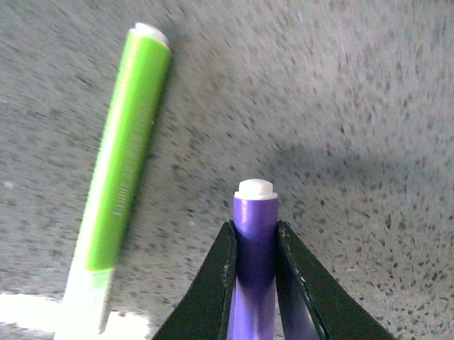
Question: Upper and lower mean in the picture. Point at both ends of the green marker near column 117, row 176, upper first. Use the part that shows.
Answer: column 155, row 28 and column 77, row 338

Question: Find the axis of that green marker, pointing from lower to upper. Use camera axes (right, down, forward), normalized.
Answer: (0.24, -0.97, 0.02)

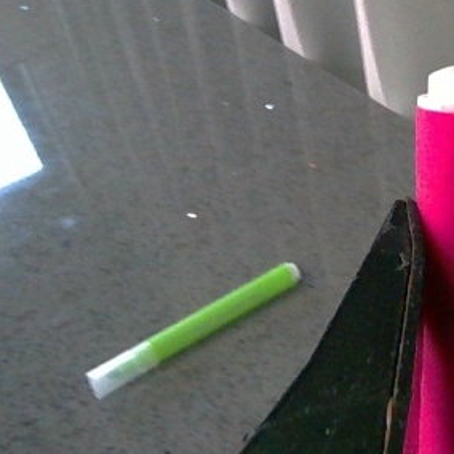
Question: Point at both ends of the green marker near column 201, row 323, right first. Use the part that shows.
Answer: column 297, row 267 and column 91, row 387

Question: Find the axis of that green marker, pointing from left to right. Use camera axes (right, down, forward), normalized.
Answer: (0.88, -0.45, 0.11)

